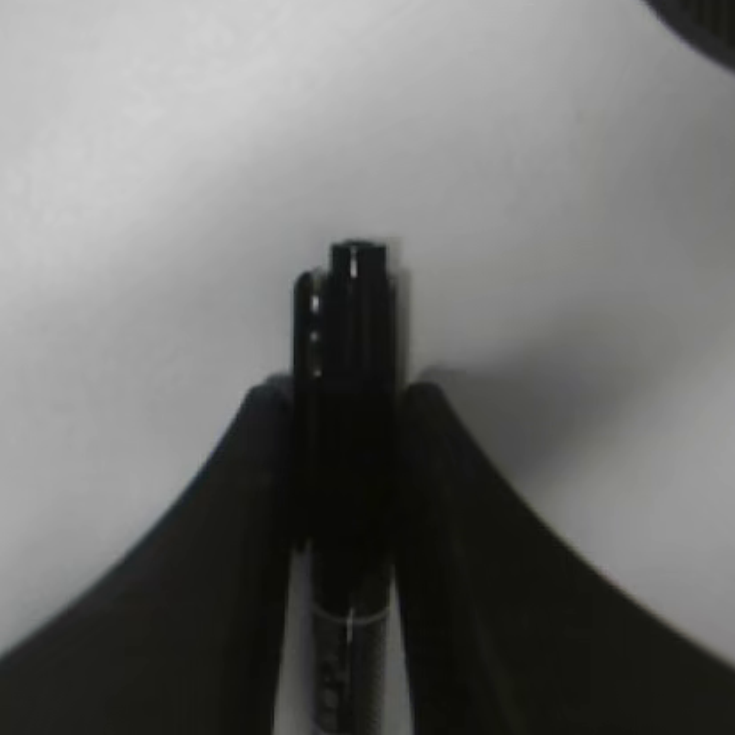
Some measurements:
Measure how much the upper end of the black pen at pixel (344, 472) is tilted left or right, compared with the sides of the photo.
1 degree left

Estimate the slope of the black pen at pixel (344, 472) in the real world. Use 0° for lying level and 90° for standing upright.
0 degrees

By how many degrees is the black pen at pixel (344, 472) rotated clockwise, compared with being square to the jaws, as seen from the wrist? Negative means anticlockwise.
-1

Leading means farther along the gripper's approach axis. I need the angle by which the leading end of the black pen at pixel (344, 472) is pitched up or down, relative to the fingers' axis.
75 degrees up

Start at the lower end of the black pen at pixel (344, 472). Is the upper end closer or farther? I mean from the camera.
Closer

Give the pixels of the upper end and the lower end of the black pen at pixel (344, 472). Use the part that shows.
(338, 242) and (351, 734)

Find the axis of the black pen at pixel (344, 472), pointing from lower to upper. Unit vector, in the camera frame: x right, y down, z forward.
x=-0.02, y=-0.96, z=-0.27

